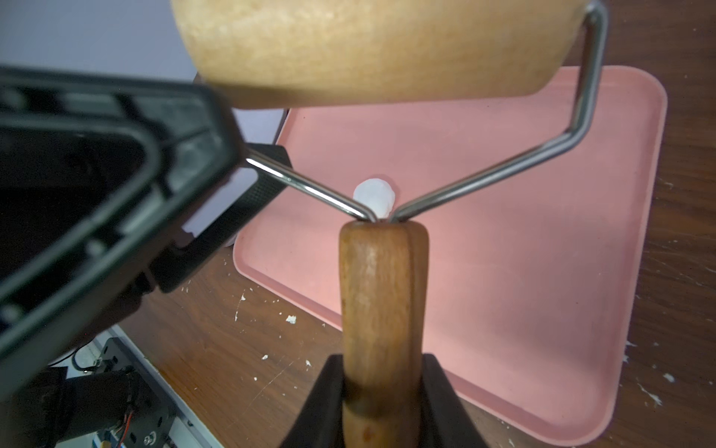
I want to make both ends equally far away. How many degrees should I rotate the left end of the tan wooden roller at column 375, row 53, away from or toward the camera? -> Turn it 4 degrees toward the camera
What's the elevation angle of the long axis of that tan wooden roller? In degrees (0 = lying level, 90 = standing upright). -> 19 degrees
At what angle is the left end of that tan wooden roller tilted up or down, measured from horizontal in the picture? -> 2 degrees down
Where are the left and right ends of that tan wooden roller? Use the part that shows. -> column 188, row 59 and column 573, row 46
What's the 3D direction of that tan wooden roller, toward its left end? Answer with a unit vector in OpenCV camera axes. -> (-0.99, -0.01, 0.12)
